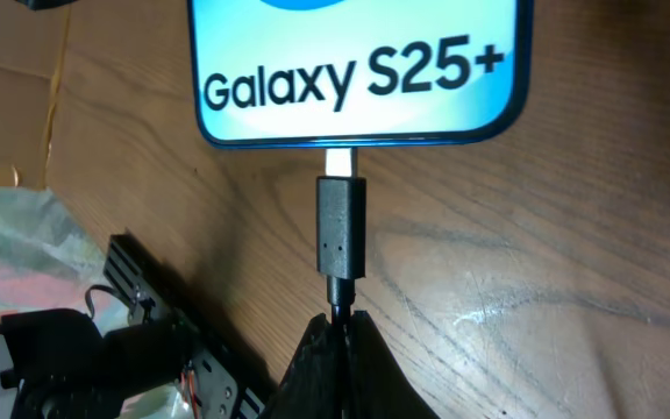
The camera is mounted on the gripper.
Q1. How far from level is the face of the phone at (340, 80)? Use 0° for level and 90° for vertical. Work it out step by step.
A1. Normal (right, down, forward): [-0.35, 0.18, -0.92]
Up: [-0.60, -0.02, -0.80]
Result: 19 degrees.

